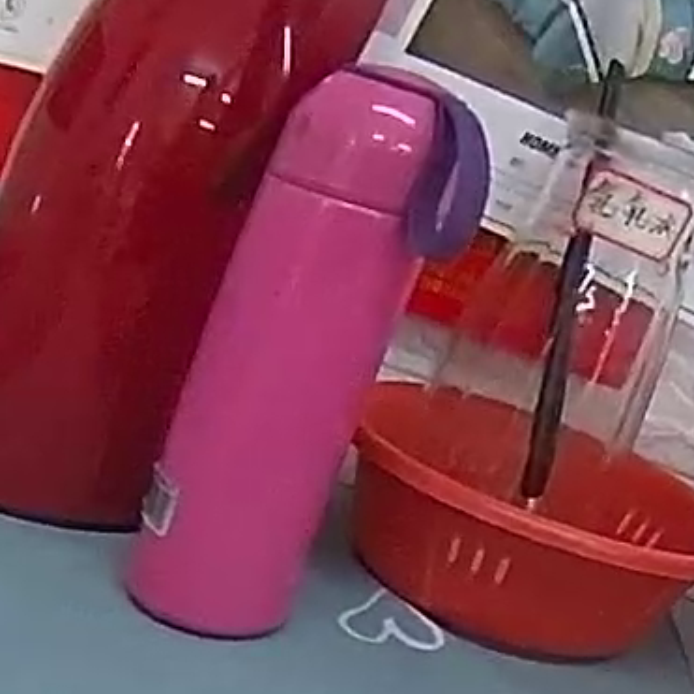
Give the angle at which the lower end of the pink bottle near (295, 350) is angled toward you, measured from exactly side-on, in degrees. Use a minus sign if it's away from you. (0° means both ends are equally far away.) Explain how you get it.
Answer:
Ends: lower (200, 636); upper (413, 74)
Axis, upper to lower (right, down, forward): x=-0.32, y=0.91, z=0.25
Result: -16
